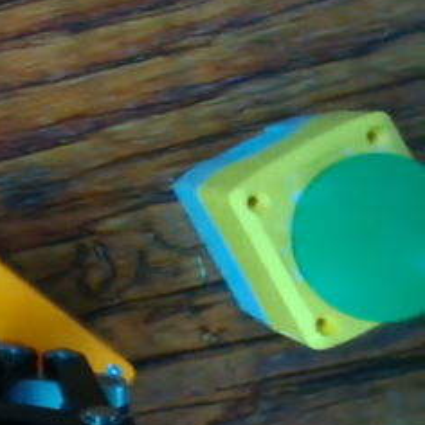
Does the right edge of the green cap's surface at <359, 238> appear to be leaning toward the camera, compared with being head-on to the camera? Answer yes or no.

no

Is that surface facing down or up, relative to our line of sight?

down

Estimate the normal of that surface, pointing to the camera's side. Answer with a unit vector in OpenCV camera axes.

[0.31, 0.13, -0.94]

